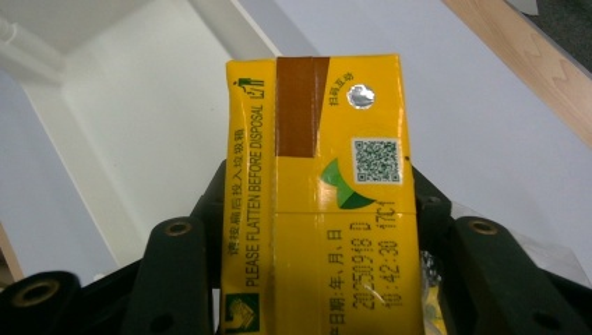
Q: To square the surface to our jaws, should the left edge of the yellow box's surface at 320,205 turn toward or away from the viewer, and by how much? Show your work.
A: Normal (right, down, forward): x=-0.05, y=-0.19, z=-0.98
Line between the fingertips: x=1.00, y=0.01, z=0.01
Result: turn it toward the viewer by 4°
